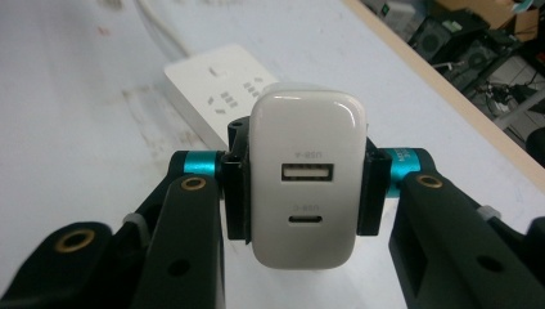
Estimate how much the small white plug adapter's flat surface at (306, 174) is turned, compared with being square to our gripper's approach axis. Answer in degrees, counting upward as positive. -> 4
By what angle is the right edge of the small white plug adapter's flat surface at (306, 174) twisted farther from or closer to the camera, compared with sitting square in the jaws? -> 2 degrees closer.
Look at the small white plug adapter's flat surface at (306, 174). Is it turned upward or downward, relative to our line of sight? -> Down.
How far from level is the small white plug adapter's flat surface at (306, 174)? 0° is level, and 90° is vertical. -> 50 degrees.
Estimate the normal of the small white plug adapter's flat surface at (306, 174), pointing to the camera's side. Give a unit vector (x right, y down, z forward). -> x=-0.02, y=0.25, z=-0.97
